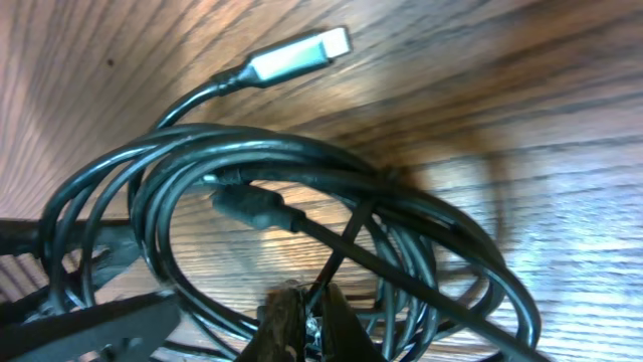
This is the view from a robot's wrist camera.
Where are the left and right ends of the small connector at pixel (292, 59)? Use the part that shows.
(236, 79) and (349, 39)
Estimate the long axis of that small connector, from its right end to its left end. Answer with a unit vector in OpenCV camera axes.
[-0.89, 0.14, 0.43]
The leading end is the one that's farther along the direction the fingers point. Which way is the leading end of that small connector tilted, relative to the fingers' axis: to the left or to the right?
To the left.
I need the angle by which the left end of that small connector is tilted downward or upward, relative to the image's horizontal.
Downward by 20°.
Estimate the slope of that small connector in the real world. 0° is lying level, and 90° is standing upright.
6°.
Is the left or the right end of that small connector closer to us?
The right end.
